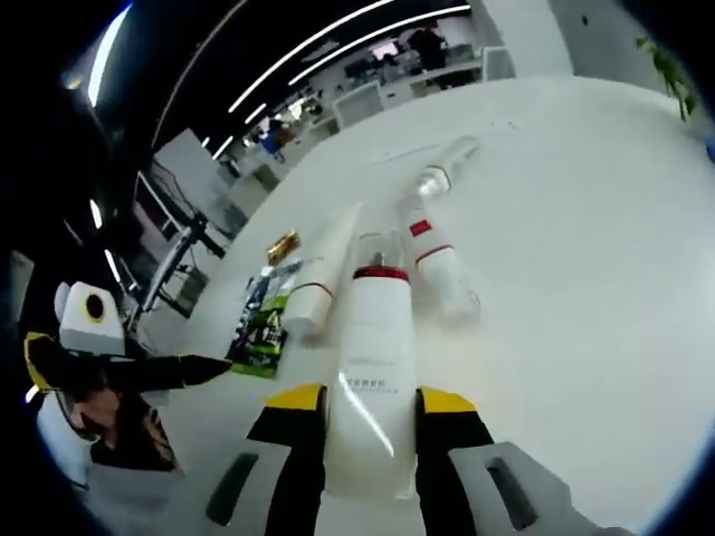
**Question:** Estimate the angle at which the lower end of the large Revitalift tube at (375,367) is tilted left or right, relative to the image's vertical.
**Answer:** left by 3 degrees

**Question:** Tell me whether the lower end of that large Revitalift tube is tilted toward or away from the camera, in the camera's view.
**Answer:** toward the camera

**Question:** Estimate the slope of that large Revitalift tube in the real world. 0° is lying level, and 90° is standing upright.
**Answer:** 1 degree

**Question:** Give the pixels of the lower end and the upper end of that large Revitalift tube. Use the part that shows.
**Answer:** (366,497) and (382,233)

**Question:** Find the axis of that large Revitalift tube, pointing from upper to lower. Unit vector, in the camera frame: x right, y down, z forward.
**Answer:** [-0.10, 0.75, -0.65]

